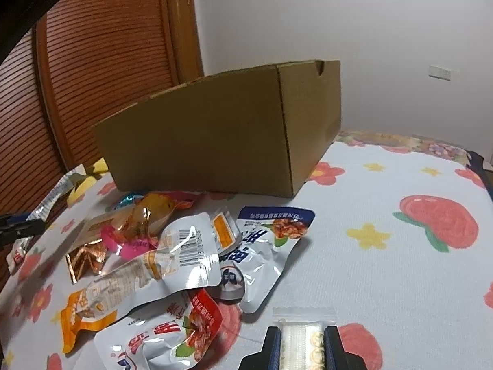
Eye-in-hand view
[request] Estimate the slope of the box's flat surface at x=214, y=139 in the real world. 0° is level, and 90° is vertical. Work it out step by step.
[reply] Normal (right, down, forward): [-0.46, 0.54, -0.71]
Up: [-0.22, -0.86, -0.45]
Result: 87 deg
